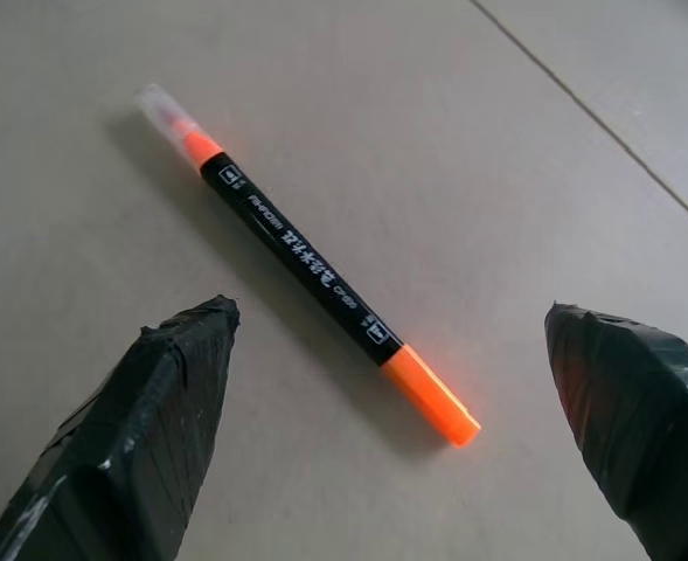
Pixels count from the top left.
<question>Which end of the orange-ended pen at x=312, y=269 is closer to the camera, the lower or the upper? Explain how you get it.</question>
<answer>Ends: upper x=144, y=88; lower x=471, y=440
Axis, lower to upper (right, down, forward): x=-0.68, y=-0.73, z=0.10
Result: lower</answer>
